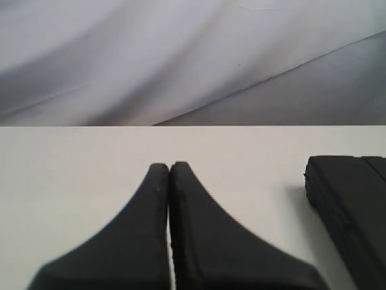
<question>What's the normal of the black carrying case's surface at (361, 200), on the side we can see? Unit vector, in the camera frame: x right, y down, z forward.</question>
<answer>x=0.01, y=-0.90, z=-0.44</answer>
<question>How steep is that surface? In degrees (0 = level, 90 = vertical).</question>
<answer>1°</answer>
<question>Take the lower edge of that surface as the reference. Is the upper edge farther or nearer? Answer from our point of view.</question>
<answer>farther</answer>
